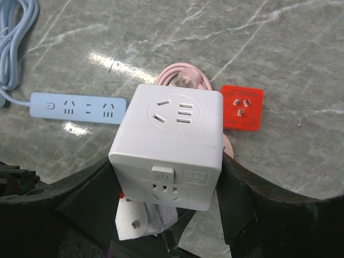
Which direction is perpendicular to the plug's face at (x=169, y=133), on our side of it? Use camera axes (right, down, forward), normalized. (-0.02, -0.64, -0.77)
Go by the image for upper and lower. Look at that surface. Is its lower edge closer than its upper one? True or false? True.
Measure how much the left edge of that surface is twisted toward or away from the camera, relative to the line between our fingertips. 0°.
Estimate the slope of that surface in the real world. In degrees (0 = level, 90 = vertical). 41°.
